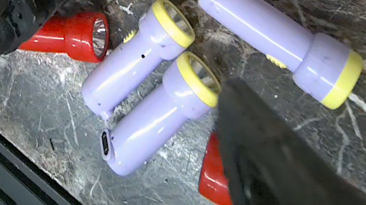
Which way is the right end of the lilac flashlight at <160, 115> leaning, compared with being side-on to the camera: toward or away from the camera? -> toward
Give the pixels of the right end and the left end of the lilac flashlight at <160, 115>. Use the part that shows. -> <209, 68> and <108, 165>
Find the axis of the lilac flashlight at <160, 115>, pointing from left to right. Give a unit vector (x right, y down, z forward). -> x=0.70, y=-0.60, z=-0.39
